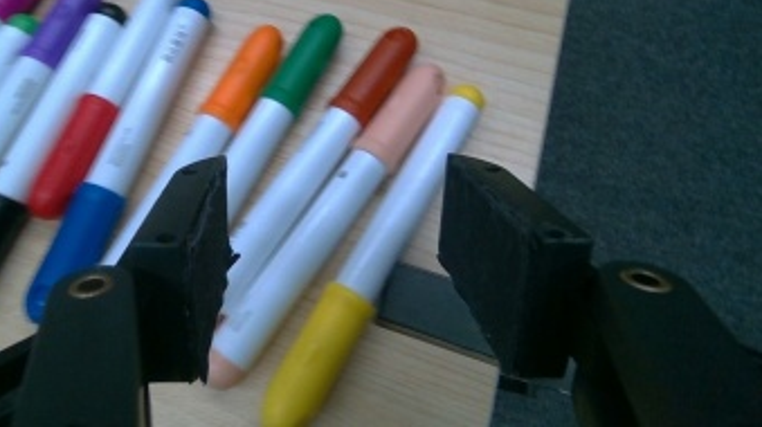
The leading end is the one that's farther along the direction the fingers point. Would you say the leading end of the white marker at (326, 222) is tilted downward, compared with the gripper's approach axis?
no
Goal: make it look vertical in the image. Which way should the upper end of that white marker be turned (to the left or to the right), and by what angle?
turn it 36 deg left
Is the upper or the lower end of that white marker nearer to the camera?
lower
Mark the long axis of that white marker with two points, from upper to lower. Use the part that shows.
(437, 68) and (209, 382)
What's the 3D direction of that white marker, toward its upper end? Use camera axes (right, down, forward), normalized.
x=0.54, y=-0.79, z=0.29
